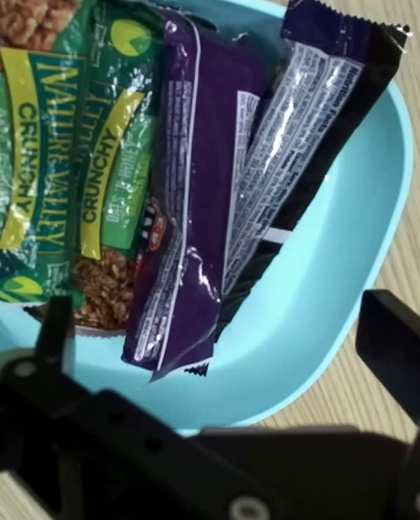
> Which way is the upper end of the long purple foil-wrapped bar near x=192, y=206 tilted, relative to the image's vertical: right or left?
Right
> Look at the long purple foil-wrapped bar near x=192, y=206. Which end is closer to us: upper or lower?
Upper
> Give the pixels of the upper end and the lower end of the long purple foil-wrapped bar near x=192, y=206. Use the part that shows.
x=224, y=16 and x=162, y=382
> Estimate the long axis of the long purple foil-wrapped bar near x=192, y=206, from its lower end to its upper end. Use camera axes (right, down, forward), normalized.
x=0.17, y=-0.95, z=-0.27
